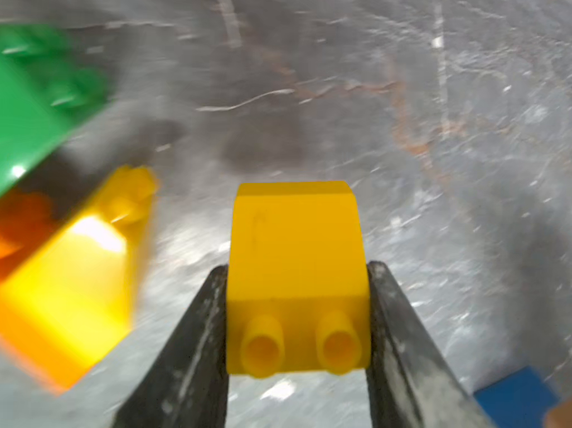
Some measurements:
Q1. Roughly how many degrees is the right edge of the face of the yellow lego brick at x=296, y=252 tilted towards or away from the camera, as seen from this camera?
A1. 5° away from the camera

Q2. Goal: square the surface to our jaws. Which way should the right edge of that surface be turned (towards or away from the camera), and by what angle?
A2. turn it 5° towards the camera

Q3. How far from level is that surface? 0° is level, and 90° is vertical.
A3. 47°

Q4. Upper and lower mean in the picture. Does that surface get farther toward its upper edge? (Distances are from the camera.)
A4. yes

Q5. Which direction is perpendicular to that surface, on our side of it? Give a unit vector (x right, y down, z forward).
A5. [0.06, -0.37, -0.93]

